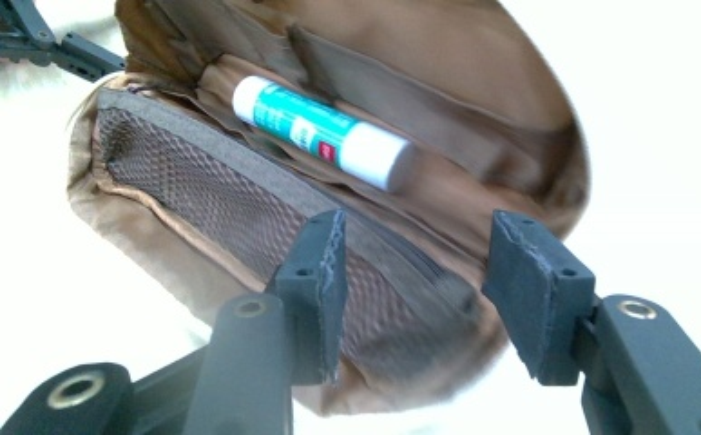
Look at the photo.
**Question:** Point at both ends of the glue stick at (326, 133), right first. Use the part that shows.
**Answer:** (409, 173) and (235, 88)

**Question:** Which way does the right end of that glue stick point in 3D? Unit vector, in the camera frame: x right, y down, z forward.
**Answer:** (0.81, 0.45, -0.38)

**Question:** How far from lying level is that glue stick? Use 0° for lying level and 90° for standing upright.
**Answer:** 2 deg.

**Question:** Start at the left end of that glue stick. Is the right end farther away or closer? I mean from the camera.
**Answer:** Closer.

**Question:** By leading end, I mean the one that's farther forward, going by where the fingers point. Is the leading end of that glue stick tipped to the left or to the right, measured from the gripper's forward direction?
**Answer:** To the left.

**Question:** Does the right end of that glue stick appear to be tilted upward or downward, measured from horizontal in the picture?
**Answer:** Downward.

